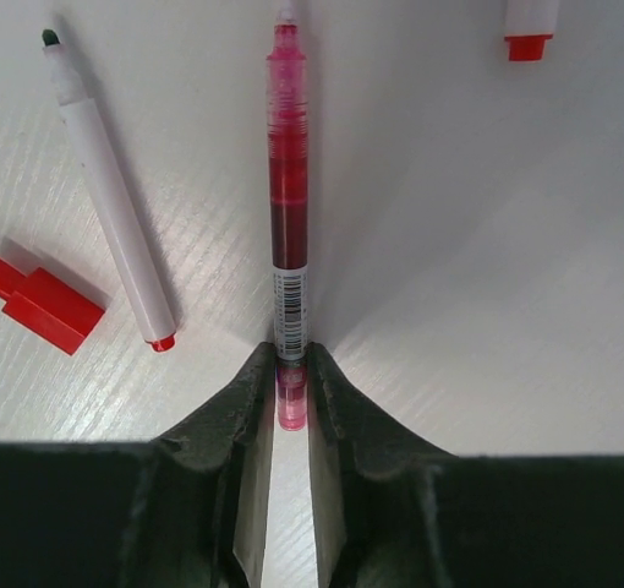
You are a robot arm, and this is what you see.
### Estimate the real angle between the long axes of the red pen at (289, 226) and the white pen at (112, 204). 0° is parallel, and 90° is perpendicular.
11°

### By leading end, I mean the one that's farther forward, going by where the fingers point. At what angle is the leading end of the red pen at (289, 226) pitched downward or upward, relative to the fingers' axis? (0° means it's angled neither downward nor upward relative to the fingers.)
67° up

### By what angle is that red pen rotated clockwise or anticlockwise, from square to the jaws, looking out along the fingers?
1° anticlockwise

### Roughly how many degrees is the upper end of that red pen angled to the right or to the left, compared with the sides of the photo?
1° left

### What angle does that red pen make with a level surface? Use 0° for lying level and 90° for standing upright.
1°

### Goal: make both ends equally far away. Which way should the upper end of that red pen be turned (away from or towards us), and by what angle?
turn it 24° away from us

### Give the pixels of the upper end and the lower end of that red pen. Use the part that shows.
(286, 0) and (292, 429)

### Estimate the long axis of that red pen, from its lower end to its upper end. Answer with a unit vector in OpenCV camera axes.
[0.01, -0.88, -0.47]

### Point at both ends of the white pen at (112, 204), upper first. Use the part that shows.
(47, 29) and (166, 350)

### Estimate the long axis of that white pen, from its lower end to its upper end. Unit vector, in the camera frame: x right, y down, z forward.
[-0.17, -0.88, -0.45]

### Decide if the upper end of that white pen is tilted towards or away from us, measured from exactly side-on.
towards

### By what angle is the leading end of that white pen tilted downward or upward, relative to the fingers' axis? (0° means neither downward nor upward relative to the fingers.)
66° up

